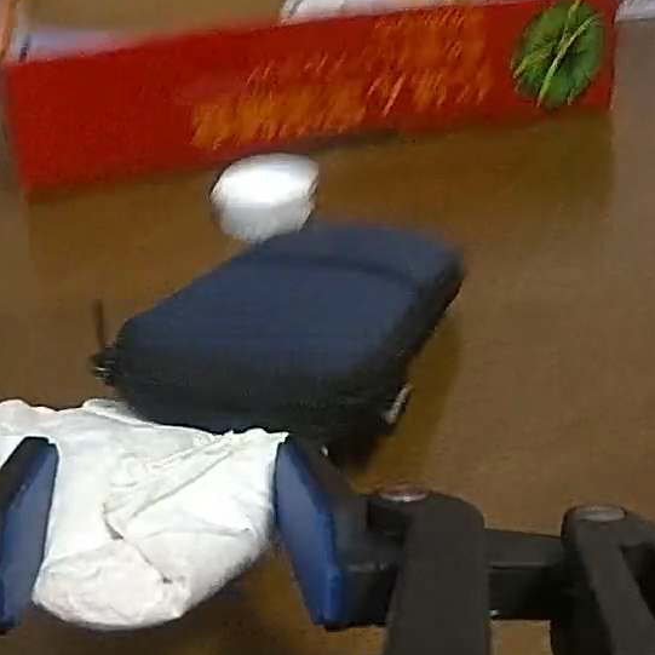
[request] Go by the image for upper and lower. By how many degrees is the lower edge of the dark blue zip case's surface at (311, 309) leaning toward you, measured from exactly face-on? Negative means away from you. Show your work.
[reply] Normal (right, down, forward): x=0.00, y=-0.88, z=-0.48
Result: 63
